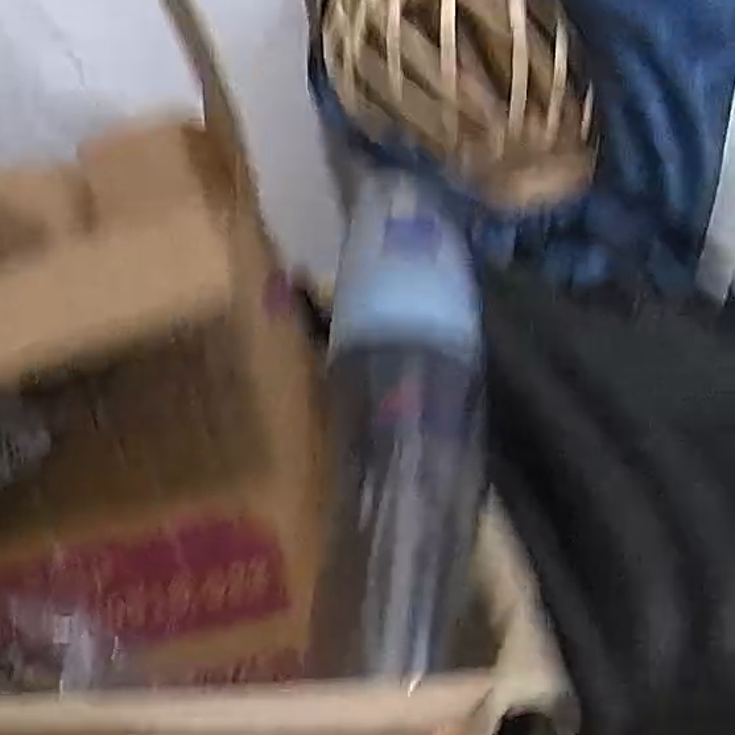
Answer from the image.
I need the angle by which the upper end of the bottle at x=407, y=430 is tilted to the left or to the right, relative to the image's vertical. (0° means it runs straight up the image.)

Right by 2 degrees.

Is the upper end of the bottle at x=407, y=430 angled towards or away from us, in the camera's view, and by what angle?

Away by 23 degrees.

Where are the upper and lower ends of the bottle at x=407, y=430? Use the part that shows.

x=399, y=172 and x=382, y=686

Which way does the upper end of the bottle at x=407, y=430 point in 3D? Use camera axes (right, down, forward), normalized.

[0.05, -0.90, 0.42]

